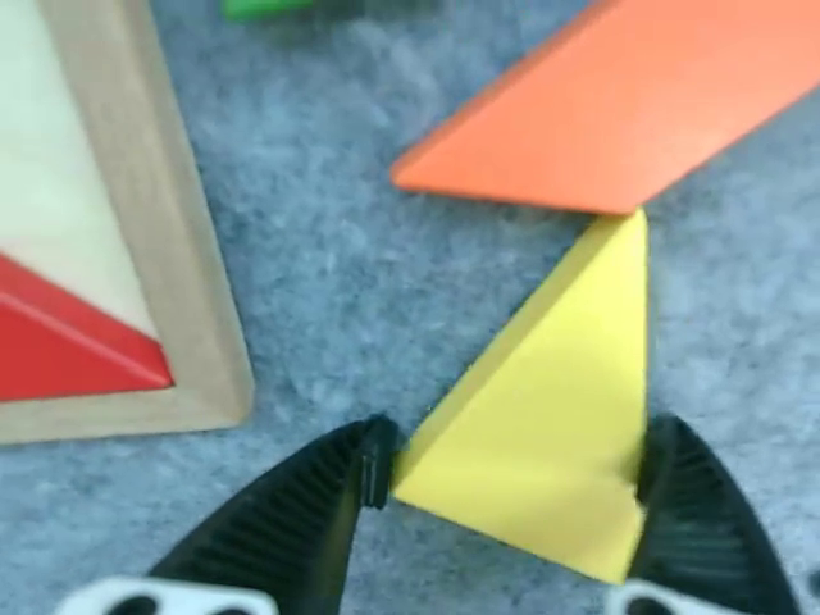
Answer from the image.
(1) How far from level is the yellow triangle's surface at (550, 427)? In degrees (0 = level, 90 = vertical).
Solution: 4°.
